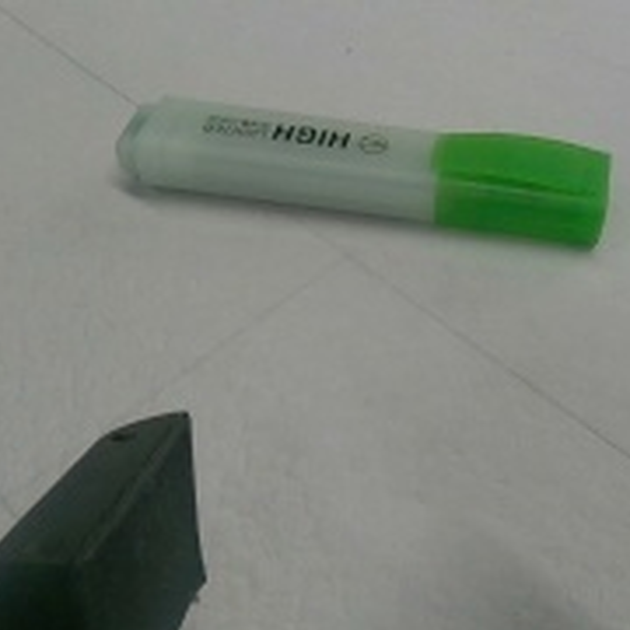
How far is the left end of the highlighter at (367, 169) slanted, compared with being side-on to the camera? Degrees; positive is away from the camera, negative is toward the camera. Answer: 12
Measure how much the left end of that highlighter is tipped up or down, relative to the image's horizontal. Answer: 7° up.
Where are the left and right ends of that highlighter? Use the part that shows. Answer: (117, 139) and (611, 200)
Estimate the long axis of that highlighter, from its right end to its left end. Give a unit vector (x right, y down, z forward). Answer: (-0.96, -0.14, 0.24)
